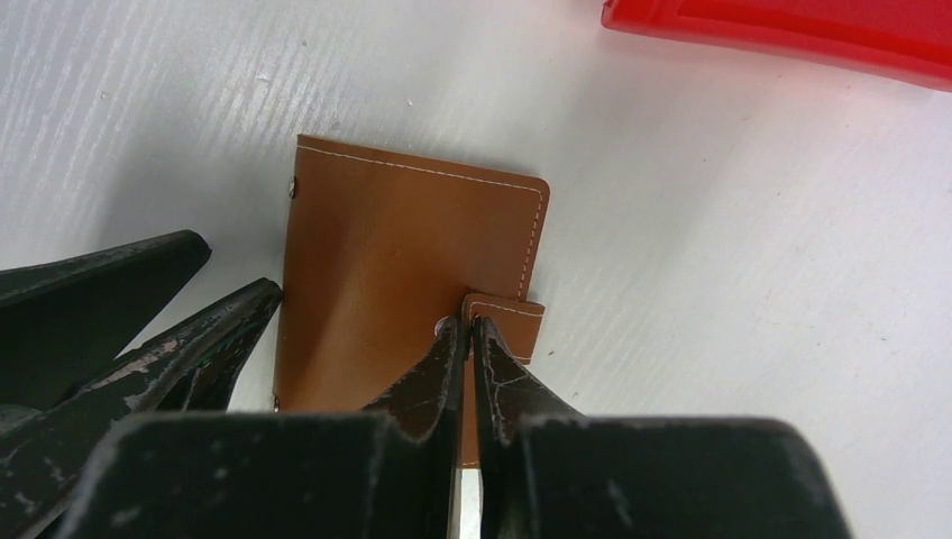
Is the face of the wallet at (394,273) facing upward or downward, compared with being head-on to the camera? downward
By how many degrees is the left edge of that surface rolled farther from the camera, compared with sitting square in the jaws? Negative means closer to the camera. -6
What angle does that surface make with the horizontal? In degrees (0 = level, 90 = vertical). 0°
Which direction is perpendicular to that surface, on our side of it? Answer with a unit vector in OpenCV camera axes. [0.11, 0.26, -0.96]
